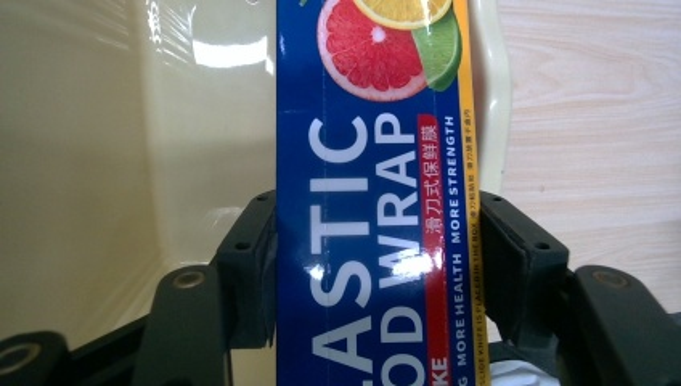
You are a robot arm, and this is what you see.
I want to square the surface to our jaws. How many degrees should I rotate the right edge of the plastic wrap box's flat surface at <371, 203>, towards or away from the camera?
Turn it 3° towards the camera
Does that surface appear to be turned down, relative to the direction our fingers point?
No
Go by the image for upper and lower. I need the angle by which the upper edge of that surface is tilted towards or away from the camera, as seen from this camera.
5° away
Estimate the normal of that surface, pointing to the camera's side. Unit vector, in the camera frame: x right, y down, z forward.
x=0.05, y=-0.11, z=-0.99
